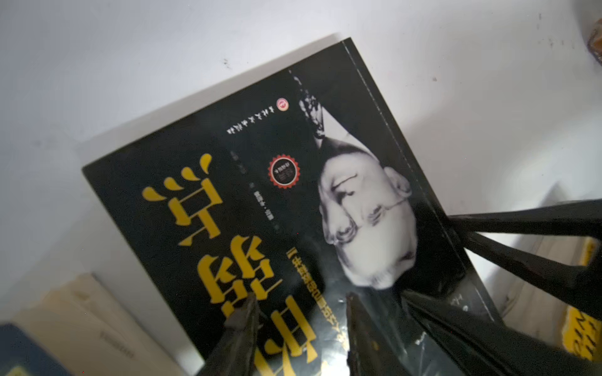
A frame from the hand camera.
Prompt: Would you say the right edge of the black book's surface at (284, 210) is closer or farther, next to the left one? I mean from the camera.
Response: farther

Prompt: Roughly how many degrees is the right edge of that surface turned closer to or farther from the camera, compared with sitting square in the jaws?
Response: 17° farther

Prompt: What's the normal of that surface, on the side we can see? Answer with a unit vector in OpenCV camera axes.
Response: x=0.30, y=-0.08, z=-0.95

